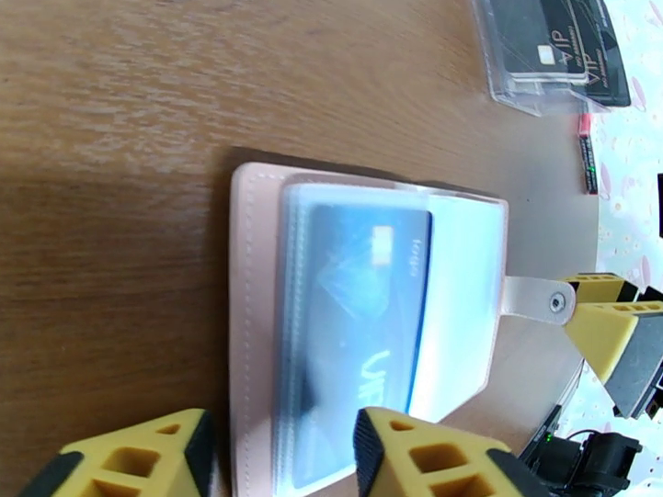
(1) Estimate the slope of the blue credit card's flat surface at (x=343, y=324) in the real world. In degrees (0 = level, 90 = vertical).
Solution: 1 degree
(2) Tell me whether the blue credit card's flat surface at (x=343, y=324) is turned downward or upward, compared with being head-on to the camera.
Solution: downward
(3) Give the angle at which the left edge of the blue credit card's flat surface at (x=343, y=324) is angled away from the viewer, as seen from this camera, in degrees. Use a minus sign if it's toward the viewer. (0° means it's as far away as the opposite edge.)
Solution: -45
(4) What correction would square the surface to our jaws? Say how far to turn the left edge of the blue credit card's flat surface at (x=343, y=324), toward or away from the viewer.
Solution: turn it away from the viewer by 35 degrees
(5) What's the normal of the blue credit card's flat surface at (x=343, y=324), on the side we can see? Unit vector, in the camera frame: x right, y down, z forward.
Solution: (0.66, 0.10, -0.75)
